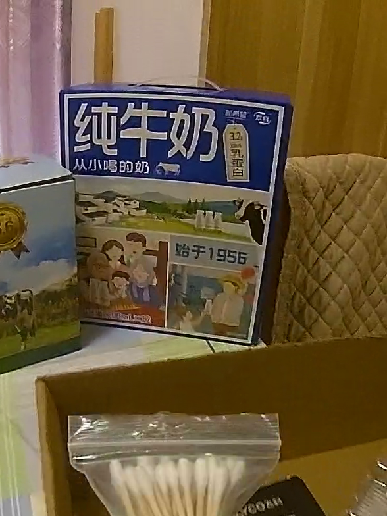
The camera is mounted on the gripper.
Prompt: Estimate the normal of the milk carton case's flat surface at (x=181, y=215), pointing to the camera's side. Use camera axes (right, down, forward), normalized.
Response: [-0.15, 0.39, -0.91]

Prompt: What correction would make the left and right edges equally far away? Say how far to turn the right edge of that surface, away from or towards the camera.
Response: Turn it 10° away from the camera

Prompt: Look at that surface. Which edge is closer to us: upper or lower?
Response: Upper

